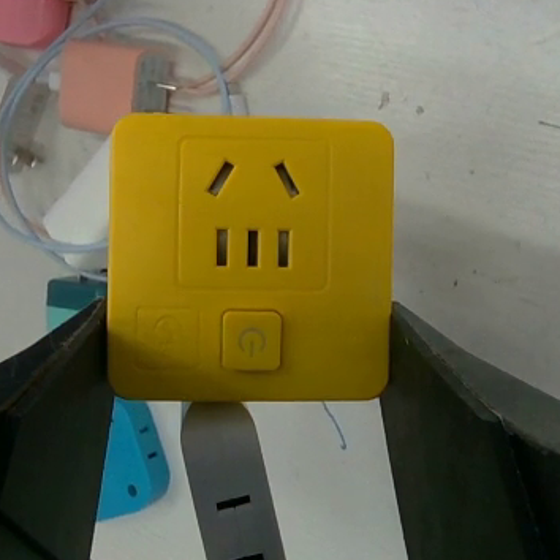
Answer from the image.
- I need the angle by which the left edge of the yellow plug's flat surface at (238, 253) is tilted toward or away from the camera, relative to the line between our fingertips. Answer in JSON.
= {"direction": "toward", "degrees": 4}
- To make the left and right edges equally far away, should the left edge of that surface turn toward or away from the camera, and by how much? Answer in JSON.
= {"turn": "away", "degrees": 2}
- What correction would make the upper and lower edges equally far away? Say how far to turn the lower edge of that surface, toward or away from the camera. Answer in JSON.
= {"turn": "toward", "degrees": 1}
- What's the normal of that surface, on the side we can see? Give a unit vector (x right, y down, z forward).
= x=0.10, y=0.05, z=-0.99
